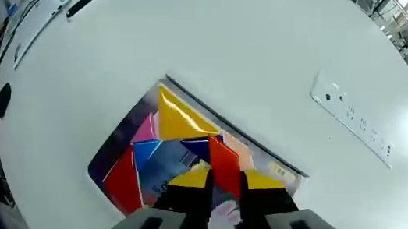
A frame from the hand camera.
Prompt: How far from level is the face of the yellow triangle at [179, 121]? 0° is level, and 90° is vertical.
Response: 12°

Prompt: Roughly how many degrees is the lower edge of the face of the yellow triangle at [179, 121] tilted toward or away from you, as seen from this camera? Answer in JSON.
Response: {"direction": "toward", "degrees": 17}

